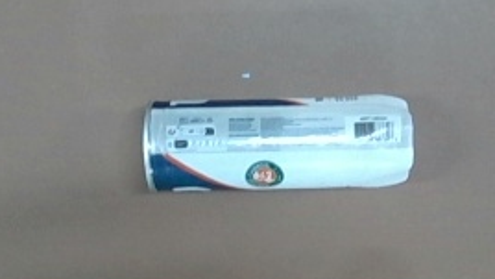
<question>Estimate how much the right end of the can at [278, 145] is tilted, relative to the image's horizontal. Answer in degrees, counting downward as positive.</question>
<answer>-1</answer>
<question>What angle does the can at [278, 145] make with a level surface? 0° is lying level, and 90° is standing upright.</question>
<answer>1°.</answer>
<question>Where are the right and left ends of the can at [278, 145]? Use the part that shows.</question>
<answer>[413, 142] and [143, 148]</answer>
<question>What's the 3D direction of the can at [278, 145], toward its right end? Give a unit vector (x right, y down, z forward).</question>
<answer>[1.00, -0.02, -0.02]</answer>
